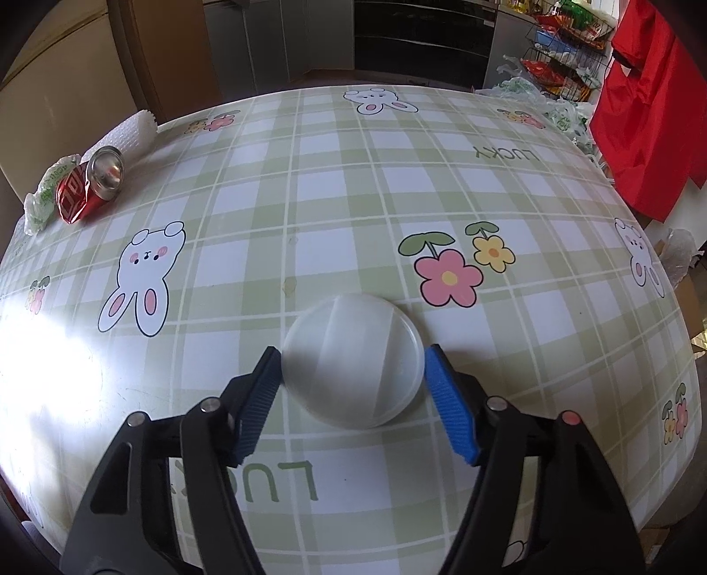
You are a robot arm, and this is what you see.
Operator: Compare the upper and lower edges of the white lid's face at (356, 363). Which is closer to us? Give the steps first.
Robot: Normal (right, down, forward): x=-0.02, y=-0.46, z=-0.89
Result: the lower edge
